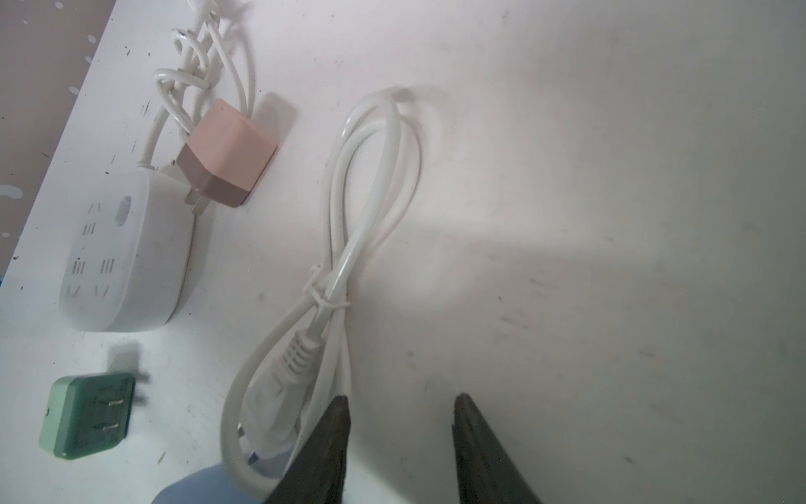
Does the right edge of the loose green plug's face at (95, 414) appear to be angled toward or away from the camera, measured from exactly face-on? away
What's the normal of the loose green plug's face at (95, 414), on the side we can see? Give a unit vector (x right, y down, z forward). [0.86, -0.15, -0.48]
